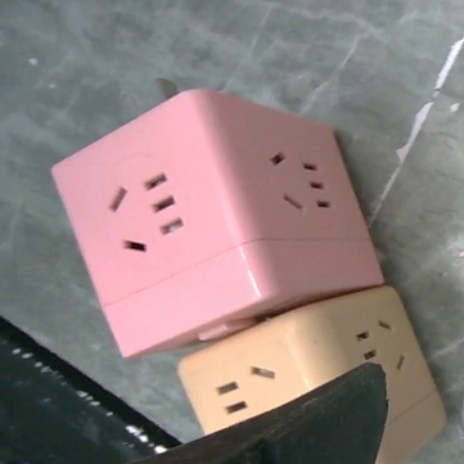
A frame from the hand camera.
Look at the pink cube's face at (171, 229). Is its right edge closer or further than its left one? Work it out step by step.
Normal (right, down, forward): [-0.69, 0.00, -0.72]
Result: Closer

